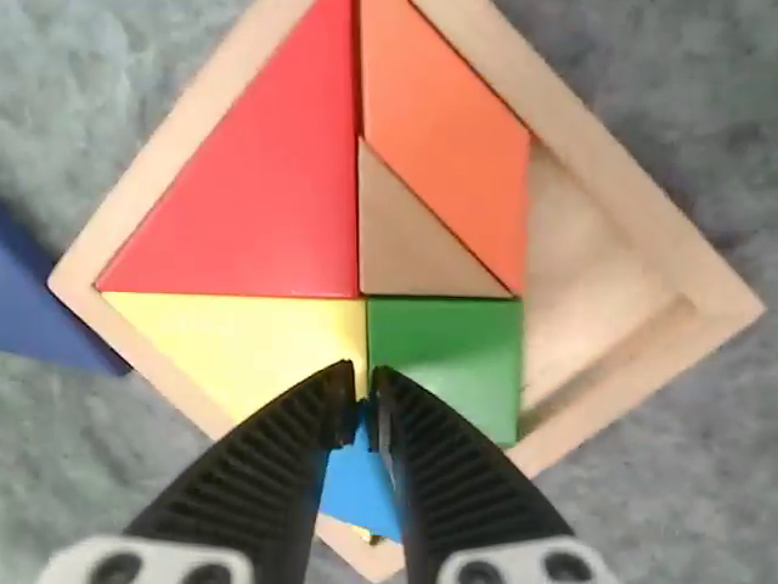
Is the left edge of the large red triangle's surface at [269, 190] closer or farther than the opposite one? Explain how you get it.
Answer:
Normal (right, down, forward): [-0.15, 0.30, -0.94]
Result: farther
